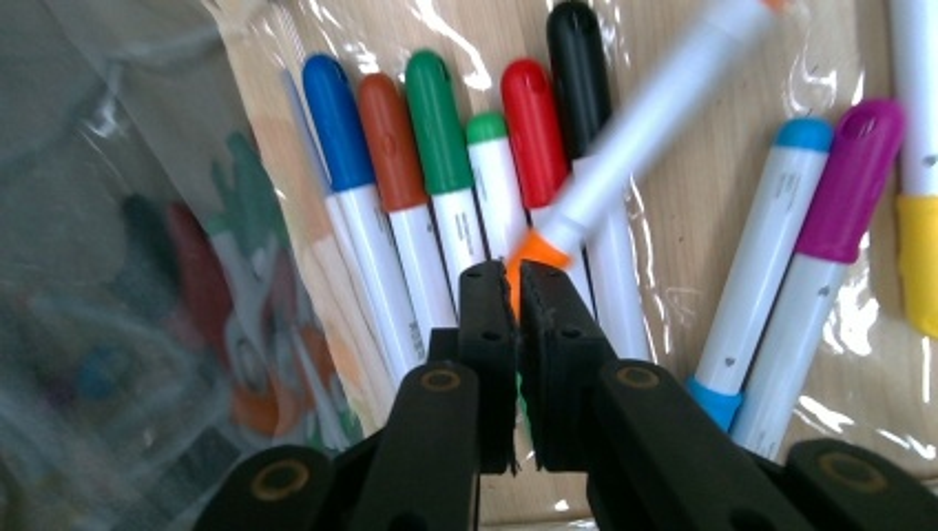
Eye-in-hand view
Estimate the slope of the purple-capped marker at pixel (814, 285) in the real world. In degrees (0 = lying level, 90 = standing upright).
0 degrees

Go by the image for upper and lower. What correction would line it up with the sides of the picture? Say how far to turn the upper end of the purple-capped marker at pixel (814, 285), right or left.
Turn it 21 degrees left

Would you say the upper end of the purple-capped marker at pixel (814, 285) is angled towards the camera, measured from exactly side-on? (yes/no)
Yes

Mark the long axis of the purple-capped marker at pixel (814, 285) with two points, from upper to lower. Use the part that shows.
(886, 100) and (750, 449)

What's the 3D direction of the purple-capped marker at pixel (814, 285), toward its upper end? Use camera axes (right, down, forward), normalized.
x=0.14, y=-0.94, z=-0.30

